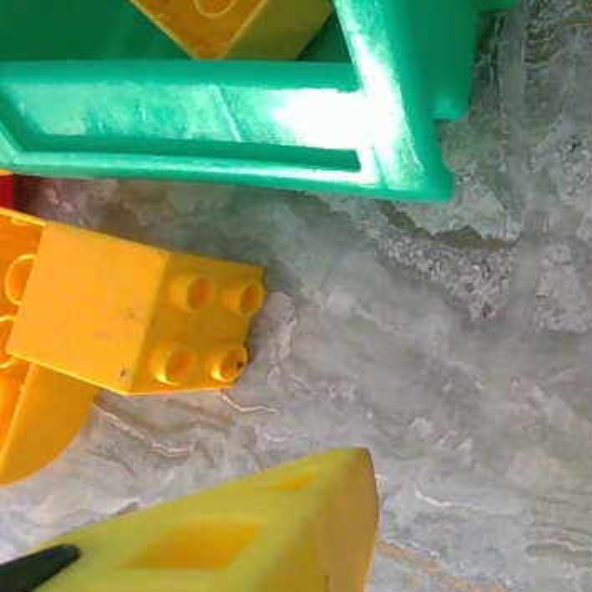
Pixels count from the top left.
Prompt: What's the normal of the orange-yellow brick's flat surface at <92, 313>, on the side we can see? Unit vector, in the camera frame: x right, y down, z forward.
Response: [-0.57, -0.08, -0.82]

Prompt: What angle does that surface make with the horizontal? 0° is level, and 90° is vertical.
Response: 2°.

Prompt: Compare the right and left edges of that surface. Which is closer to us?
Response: Right.

